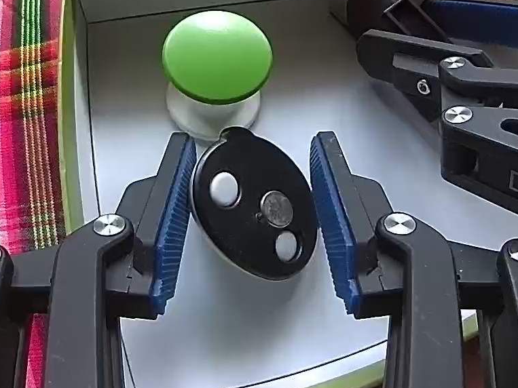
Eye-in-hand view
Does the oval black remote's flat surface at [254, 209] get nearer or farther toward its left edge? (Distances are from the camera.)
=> Nearer
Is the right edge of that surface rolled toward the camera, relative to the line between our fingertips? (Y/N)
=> N
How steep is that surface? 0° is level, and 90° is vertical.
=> 19 deg
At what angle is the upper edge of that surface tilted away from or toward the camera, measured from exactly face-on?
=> Away by 19 deg
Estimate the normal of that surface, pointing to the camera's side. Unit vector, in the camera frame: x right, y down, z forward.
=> [0.43, -0.33, -0.84]
